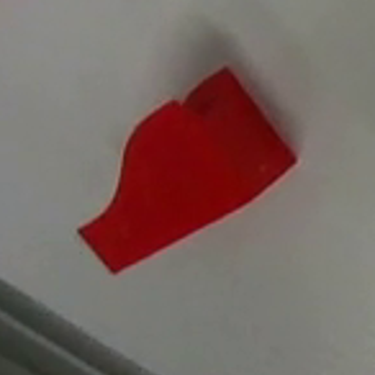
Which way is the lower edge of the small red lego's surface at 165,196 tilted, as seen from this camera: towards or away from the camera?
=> away
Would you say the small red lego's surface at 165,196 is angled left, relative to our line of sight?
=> yes
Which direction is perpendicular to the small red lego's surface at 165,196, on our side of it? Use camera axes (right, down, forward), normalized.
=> x=-0.50, y=0.42, z=-0.76
